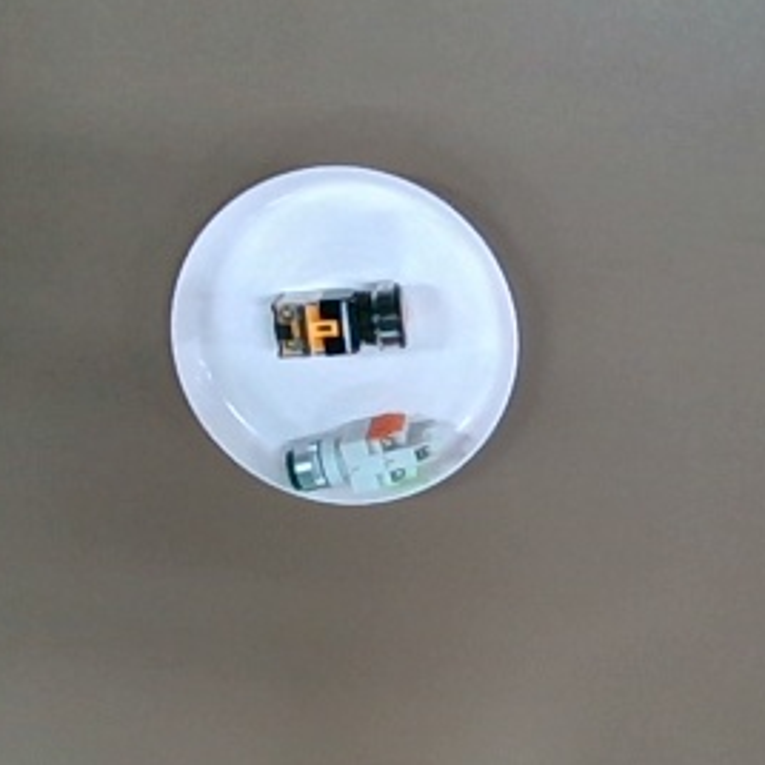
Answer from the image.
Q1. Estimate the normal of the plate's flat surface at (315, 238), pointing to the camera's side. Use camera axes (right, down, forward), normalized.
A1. (-0.13, 0.28, -0.95)

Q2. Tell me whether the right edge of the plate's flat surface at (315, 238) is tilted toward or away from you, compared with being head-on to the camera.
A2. toward me

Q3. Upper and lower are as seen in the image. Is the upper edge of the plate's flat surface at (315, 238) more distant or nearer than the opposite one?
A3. nearer

